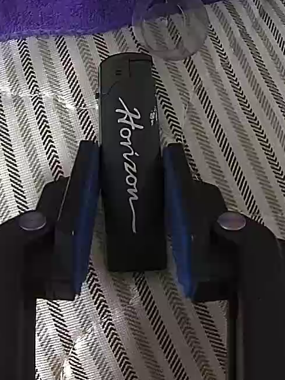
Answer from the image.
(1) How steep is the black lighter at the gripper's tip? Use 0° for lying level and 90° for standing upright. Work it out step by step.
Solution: Ends: upper (125, 53); lower (134, 272)
Axis, lower to upper (right, down, forward): [-0.05, -1.00, 0.05]
Up: [0.08, -0.15, -0.98]
Result: 6 deg
